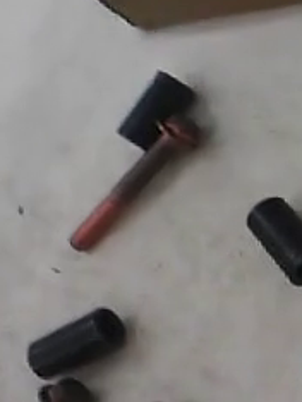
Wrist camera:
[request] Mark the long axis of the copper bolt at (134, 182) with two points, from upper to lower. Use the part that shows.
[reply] (190, 119) and (76, 248)
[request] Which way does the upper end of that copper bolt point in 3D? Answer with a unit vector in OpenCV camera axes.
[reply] (0.63, -0.75, -0.19)
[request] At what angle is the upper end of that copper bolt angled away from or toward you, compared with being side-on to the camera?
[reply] 11° toward
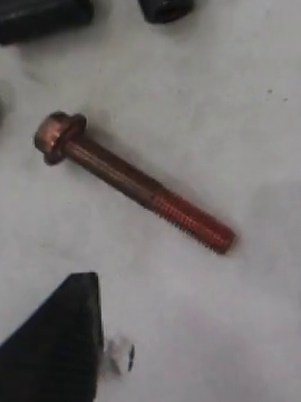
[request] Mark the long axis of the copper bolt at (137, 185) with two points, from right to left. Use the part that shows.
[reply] (230, 246) and (41, 123)
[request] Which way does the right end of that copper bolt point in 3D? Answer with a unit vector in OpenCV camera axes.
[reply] (0.83, 0.54, -0.15)
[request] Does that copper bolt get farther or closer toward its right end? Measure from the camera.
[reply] closer
